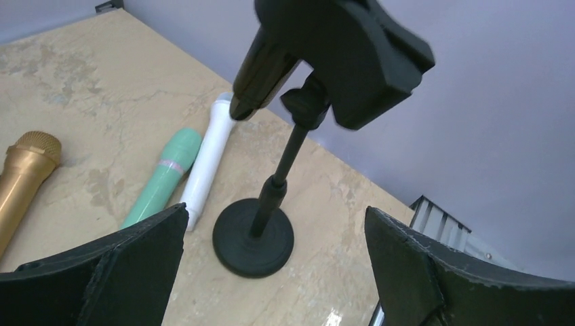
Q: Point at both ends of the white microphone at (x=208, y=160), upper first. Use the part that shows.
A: (x=230, y=92) and (x=184, y=229)
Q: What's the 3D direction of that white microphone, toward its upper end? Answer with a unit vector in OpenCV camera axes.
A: x=0.13, y=-0.83, z=0.54
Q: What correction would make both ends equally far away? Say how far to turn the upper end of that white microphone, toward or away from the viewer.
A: Turn it toward the viewer by 32°
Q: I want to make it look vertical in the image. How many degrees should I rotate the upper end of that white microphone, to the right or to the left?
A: Turn it left by 19°
